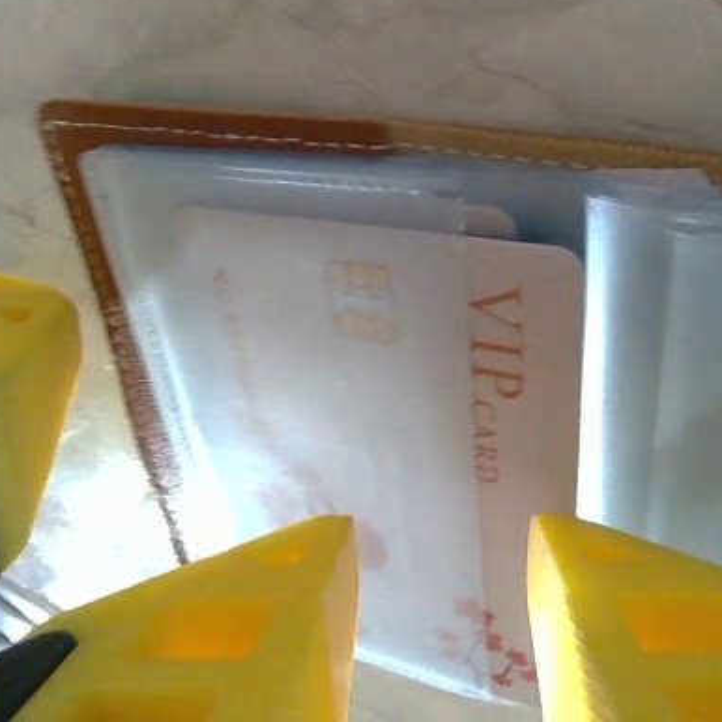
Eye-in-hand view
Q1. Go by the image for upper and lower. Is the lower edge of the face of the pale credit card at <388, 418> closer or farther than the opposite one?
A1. Farther.

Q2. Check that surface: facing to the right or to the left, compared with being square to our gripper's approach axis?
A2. Left.

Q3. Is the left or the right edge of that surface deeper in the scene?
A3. Left.

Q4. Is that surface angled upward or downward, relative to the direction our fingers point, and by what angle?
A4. 3 degrees down.

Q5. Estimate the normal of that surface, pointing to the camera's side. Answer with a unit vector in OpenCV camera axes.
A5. (-0.47, 0.53, -0.71)

